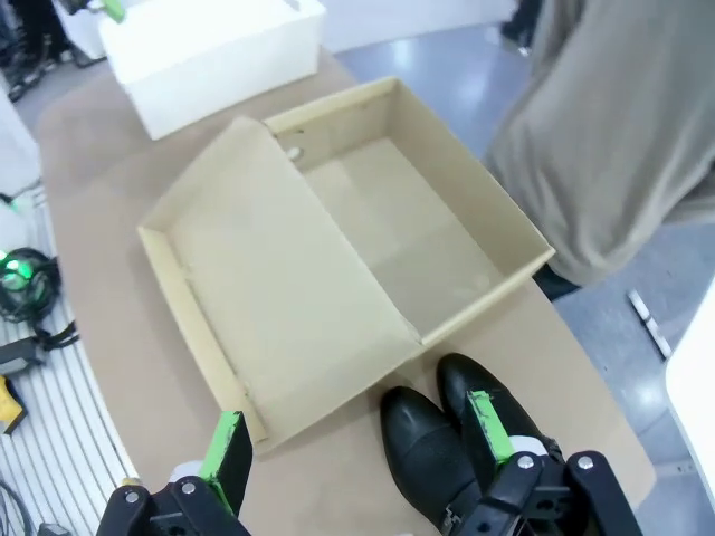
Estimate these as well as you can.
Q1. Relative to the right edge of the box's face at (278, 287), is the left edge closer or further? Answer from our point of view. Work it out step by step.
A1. Normal (right, down, forward): (-0.40, -0.10, -0.91)
Result: Further.

